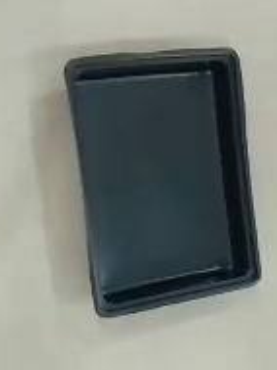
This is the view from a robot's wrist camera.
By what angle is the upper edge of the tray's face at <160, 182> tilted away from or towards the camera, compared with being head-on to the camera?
1 degree towards
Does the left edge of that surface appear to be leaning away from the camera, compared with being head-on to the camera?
No
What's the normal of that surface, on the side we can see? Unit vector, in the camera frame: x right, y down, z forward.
[0.31, 0.01, -0.95]
